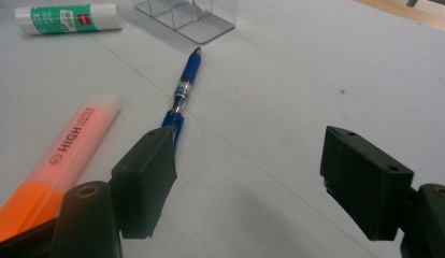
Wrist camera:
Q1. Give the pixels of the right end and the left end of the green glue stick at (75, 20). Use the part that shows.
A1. (122, 18) and (17, 22)

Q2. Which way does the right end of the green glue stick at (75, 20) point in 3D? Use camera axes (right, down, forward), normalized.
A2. x=0.99, y=-0.11, z=0.13

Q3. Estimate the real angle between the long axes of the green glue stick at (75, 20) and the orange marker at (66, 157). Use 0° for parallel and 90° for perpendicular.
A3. 72 deg

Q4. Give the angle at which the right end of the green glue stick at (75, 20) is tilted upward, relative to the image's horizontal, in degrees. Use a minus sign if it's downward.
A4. 2

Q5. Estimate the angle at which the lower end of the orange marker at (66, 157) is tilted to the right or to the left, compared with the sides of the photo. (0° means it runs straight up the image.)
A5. 34 deg left

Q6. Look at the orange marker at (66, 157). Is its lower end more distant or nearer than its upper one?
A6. nearer

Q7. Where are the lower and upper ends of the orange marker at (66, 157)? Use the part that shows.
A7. (8, 242) and (109, 91)

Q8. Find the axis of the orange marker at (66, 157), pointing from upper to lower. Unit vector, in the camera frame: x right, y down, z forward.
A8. x=-0.15, y=0.78, z=-0.61

